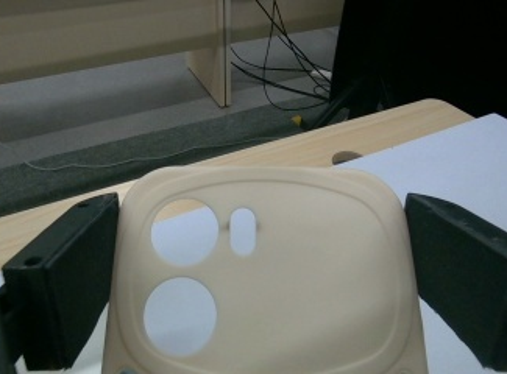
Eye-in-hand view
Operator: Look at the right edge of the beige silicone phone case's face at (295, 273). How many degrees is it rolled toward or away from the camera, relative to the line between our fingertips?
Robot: Toward the camera by 2 deg.
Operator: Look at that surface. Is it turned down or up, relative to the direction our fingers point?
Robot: Up.
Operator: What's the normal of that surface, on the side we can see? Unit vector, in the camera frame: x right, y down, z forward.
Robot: (0.02, -0.18, -0.98)
